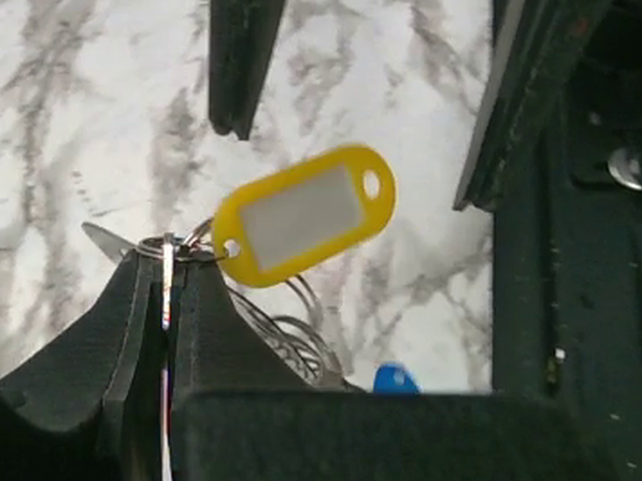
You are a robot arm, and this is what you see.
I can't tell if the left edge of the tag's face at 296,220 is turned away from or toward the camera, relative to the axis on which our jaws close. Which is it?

Toward.

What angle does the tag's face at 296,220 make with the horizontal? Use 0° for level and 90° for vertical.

44 degrees.

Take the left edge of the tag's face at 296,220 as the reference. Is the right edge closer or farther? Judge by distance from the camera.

Farther.

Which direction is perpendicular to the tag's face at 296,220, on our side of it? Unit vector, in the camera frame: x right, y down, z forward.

[0.55, -0.06, -0.83]

